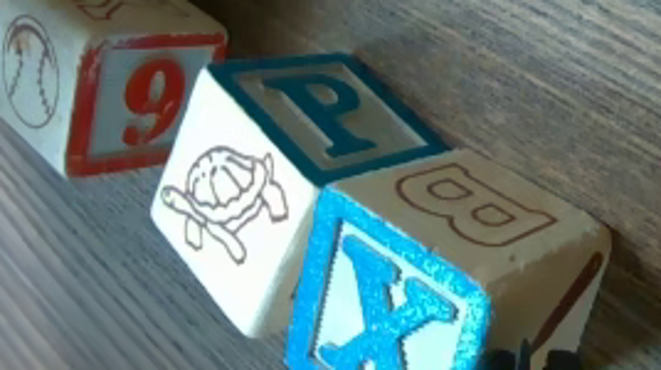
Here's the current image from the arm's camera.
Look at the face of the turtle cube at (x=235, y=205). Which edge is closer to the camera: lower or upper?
the upper edge
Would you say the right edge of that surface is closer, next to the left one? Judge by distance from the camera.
yes
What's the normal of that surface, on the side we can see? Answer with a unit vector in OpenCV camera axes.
(-0.72, 0.17, -0.67)
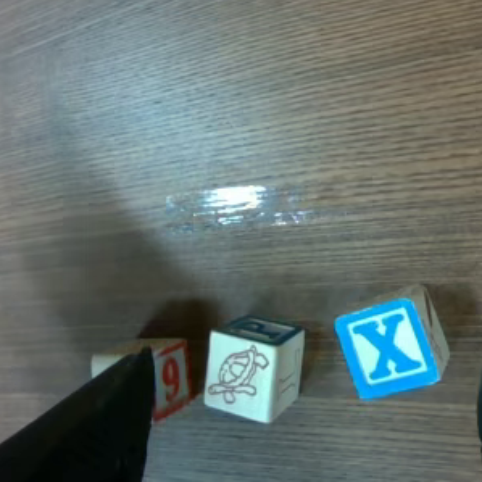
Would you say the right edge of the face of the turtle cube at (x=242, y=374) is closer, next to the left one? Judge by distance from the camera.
yes
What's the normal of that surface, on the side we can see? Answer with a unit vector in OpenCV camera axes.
(-0.48, 0.07, -0.87)
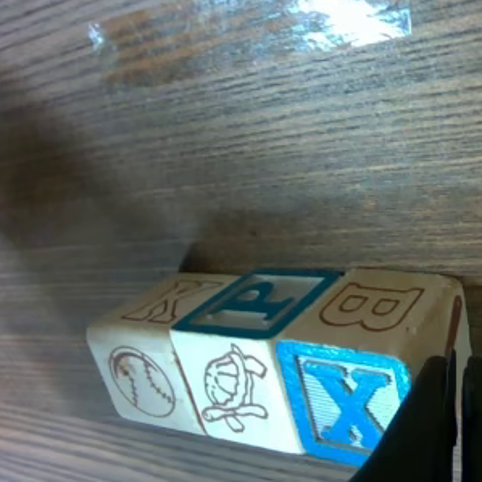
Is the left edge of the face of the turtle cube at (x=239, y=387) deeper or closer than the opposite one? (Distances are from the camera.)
deeper
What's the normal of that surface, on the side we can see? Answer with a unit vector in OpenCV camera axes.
(-0.62, 0.41, -0.67)
